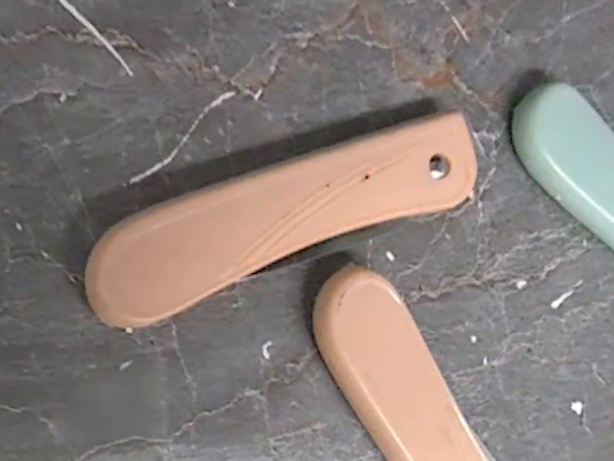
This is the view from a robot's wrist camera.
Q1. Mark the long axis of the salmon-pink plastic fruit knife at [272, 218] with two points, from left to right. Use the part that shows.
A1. [84, 290] and [472, 140]

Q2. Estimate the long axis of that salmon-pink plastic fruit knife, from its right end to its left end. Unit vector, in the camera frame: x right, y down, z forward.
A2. (-0.84, 0.31, -0.44)

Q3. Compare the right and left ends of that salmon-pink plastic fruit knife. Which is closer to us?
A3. The left end

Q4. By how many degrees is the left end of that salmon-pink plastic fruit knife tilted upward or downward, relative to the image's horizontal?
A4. 21° downward

